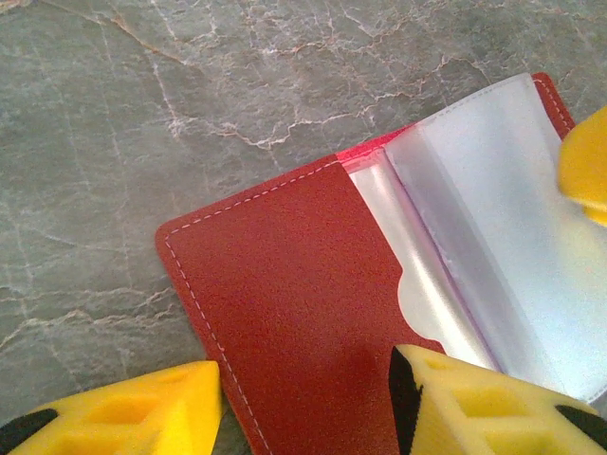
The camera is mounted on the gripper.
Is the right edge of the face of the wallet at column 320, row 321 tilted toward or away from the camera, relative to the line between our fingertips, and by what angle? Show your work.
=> Normal (right, down, forward): [0.22, -0.17, -0.96]
Line between the fingertips: [1.00, -0.02, -0.01]
Result: 13 deg away from the camera
